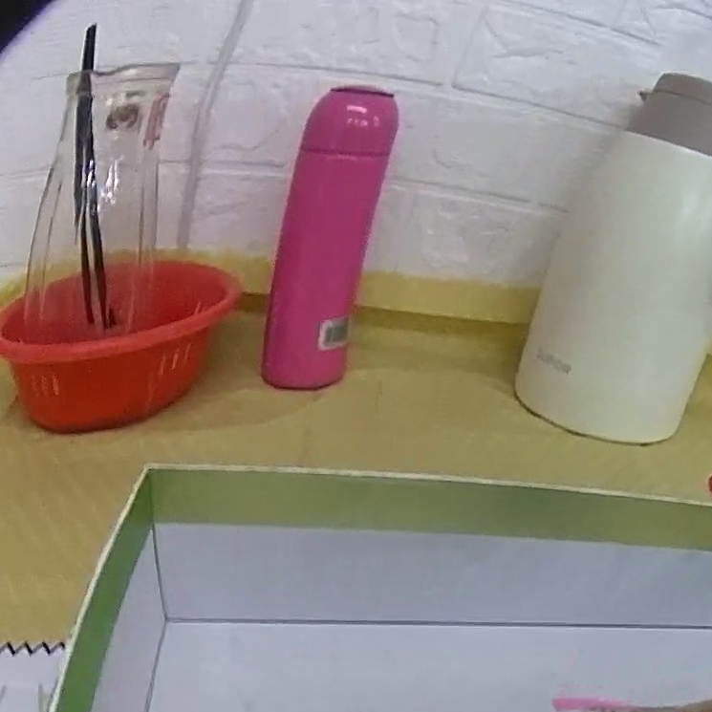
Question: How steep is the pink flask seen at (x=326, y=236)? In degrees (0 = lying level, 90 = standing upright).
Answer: 88°

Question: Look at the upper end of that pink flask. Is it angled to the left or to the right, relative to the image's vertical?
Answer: to the right

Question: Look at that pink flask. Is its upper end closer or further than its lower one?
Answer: closer

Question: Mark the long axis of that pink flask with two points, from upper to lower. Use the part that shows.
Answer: (x=365, y=86) and (x=303, y=390)

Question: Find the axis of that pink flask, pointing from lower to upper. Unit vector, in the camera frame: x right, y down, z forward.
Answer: x=0.10, y=-0.94, z=-0.31

